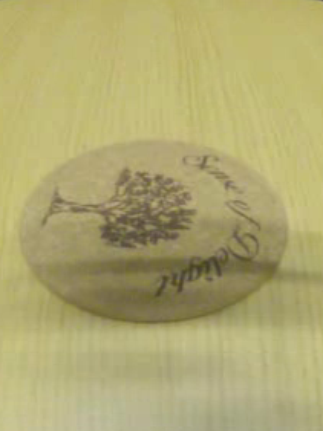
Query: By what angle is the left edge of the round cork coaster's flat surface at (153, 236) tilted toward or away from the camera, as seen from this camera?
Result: 0°
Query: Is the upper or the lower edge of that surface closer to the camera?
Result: lower
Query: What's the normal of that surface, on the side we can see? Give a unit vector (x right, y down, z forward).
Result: [0.01, -0.64, -0.77]
